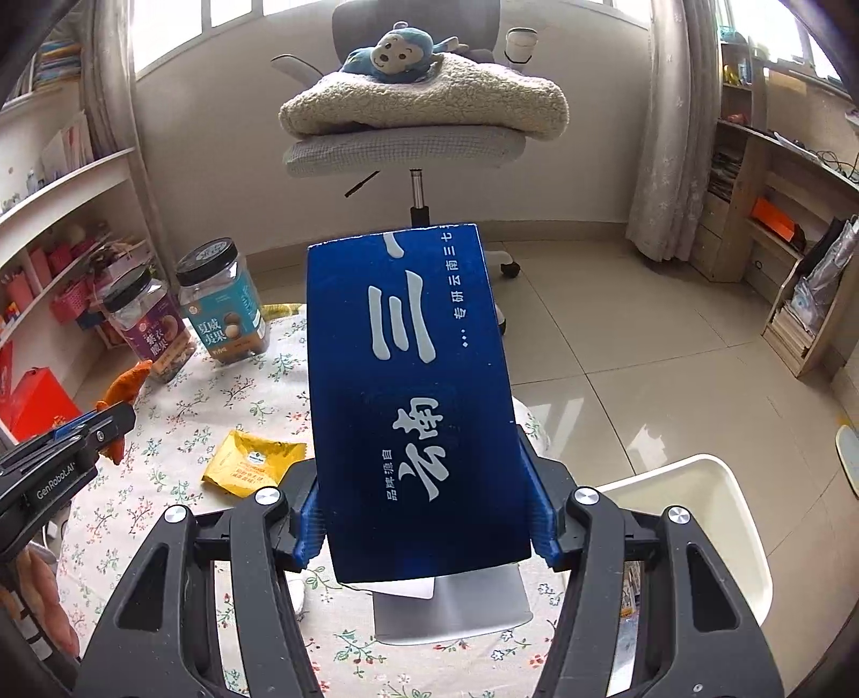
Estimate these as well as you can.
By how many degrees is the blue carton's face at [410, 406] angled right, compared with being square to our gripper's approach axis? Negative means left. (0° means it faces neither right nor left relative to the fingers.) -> 1
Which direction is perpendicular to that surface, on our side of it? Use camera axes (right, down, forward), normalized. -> x=0.01, y=-0.22, z=-0.97
